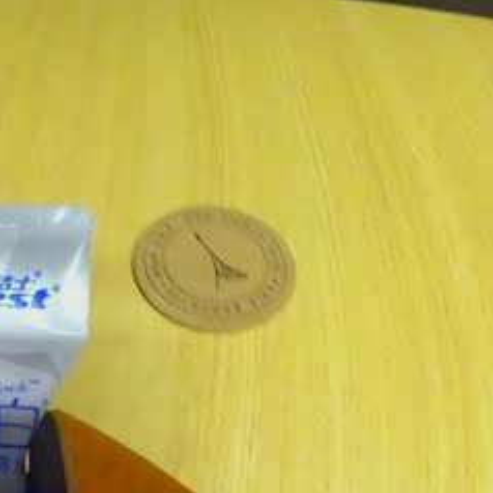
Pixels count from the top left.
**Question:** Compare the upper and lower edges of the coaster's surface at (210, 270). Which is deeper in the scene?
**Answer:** Upper

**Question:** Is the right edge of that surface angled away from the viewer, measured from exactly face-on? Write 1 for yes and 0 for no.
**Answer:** 1

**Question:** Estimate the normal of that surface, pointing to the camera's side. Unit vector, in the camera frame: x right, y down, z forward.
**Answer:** x=0.20, y=-0.60, z=-0.78

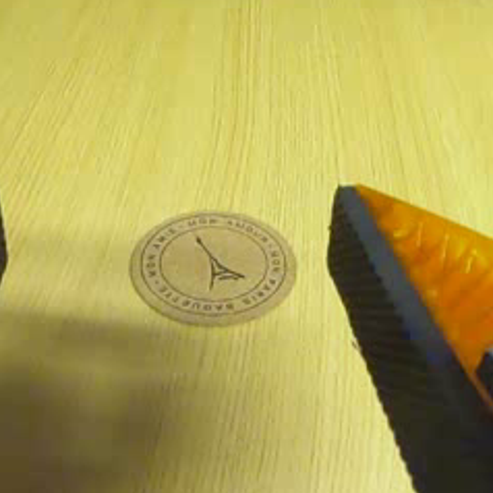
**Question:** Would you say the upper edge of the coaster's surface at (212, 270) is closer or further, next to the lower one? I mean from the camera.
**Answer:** Further

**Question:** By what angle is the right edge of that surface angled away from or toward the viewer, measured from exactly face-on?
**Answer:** Away by 2°

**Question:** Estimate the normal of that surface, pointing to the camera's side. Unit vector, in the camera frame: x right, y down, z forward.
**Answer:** x=0.06, y=-0.54, z=-0.84

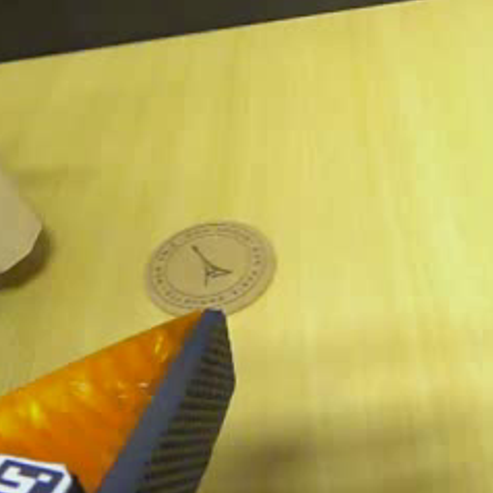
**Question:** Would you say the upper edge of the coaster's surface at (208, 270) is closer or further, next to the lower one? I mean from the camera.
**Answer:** Further

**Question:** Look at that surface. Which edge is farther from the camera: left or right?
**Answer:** Left

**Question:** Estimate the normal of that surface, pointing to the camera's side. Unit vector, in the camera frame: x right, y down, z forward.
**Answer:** x=-0.28, y=-0.62, z=-0.73

